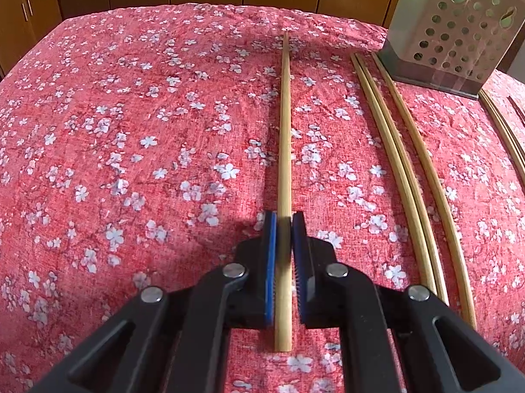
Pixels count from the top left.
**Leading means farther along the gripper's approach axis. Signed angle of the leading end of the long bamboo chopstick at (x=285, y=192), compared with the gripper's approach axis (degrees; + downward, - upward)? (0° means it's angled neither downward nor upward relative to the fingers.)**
-35

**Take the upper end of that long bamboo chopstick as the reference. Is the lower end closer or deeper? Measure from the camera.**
closer

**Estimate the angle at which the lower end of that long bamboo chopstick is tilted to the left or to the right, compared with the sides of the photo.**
0 degrees

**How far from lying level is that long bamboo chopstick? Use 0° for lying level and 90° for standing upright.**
1 degree

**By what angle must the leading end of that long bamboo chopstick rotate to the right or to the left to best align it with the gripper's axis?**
turn it 1 degree left

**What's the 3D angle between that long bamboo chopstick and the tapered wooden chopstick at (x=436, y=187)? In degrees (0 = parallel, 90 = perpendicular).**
3 degrees

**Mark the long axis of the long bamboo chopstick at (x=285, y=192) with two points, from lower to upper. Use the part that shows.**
(x=284, y=351) and (x=285, y=31)

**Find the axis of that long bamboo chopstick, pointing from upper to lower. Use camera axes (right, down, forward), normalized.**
[-0.05, 0.86, -0.51]

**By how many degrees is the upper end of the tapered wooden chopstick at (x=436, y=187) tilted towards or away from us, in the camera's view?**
33 degrees away

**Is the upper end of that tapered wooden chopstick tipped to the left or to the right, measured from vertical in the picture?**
left

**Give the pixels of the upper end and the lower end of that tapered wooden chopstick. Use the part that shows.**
(x=372, y=52) and (x=471, y=330)

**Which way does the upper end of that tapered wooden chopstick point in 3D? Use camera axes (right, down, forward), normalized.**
[0.01, -0.87, 0.49]

